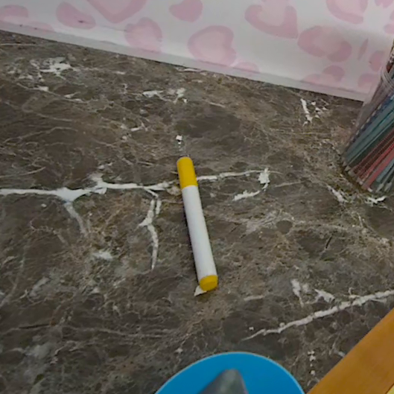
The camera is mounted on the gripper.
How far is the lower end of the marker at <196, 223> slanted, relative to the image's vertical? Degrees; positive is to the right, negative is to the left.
11
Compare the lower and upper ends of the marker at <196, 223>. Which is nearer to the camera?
Lower.
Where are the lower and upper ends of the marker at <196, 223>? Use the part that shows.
<209, 290> and <183, 157>
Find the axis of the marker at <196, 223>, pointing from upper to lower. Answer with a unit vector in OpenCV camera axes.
(0.18, 0.79, -0.59)
